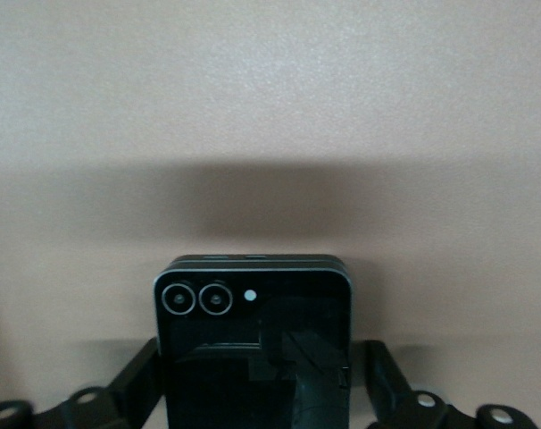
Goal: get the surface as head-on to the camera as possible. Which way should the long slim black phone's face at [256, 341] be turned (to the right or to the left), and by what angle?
turn it right by 7°
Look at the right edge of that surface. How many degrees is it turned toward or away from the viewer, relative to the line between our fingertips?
toward by 1°
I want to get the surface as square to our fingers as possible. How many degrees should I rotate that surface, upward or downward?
turn it up by 6°
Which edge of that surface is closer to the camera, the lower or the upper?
upper
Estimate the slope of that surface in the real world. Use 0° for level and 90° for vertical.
2°
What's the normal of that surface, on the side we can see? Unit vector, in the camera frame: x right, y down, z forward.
(-0.07, 0.19, -0.98)
